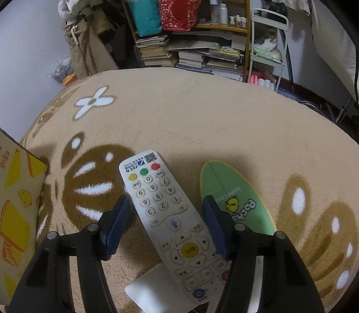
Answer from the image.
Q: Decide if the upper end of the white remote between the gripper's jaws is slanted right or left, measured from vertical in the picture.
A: left
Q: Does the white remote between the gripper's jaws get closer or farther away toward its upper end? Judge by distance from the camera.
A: farther away
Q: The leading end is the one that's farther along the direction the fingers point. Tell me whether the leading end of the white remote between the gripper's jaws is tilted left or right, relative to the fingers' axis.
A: left
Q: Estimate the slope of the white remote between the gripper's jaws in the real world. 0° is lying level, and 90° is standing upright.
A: 2°
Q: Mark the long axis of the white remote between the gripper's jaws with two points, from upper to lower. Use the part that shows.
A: (135, 154) and (218, 295)
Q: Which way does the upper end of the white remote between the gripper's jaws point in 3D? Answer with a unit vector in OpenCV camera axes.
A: x=-0.51, y=-0.70, z=0.50
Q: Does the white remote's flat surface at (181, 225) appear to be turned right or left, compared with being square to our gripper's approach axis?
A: left
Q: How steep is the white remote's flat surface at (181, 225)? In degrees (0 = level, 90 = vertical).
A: 8°
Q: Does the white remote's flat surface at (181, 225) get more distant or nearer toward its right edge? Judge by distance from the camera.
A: nearer
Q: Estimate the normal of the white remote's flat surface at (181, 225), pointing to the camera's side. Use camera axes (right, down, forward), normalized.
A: x=-0.21, y=-0.46, z=-0.86
